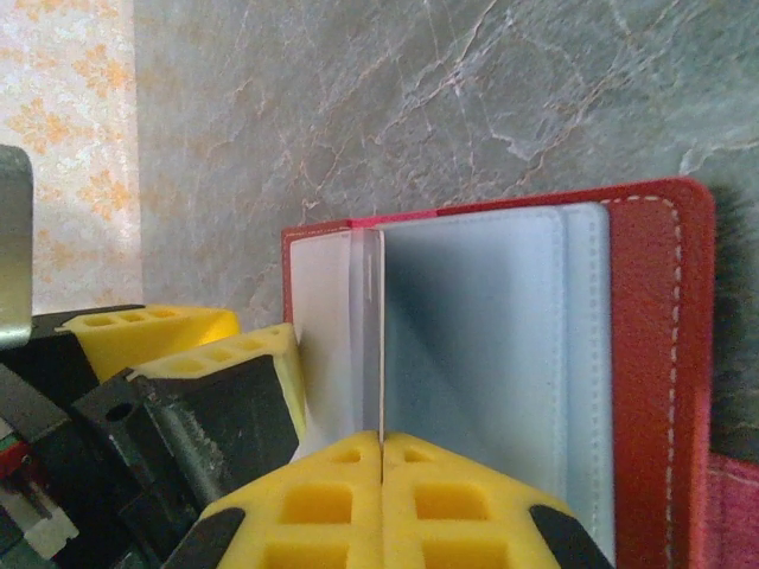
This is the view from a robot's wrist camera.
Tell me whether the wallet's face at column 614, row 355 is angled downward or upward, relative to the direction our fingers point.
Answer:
Up.
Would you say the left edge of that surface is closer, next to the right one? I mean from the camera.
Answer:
No.
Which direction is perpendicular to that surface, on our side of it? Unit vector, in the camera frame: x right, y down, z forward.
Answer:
x=-0.66, y=0.06, z=-0.75
